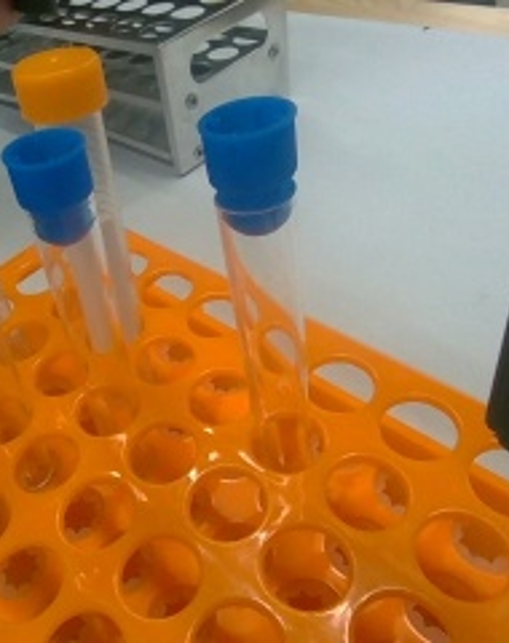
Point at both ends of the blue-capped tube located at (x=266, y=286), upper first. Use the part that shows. (x=243, y=99) and (x=288, y=470)
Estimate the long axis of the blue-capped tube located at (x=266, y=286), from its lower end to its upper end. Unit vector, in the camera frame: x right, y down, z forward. [-0.10, -0.71, -0.70]
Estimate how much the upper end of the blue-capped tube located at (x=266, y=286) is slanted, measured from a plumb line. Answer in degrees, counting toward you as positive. -1
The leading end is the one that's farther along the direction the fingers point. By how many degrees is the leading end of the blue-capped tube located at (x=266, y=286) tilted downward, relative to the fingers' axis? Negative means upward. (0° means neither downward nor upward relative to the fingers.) 65
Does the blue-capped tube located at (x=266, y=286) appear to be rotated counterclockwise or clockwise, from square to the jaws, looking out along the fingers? counterclockwise
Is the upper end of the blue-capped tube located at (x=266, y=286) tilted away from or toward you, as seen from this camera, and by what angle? toward me by 46 degrees
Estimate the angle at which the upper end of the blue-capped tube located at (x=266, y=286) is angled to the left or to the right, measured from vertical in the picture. to the left by 7 degrees
